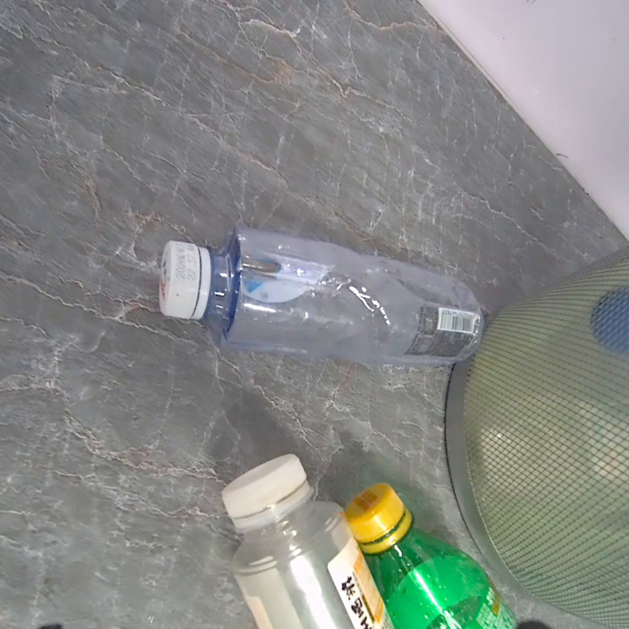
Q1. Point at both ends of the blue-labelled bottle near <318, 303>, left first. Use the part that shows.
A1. <160, 275> and <482, 332>

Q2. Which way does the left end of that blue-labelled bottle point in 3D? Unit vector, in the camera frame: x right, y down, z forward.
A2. [-0.90, -0.15, -0.41]

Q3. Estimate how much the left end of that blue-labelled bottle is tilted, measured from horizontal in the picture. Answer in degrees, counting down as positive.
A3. -10

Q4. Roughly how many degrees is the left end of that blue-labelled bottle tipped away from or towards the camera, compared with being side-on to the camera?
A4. towards the camera by 28 degrees

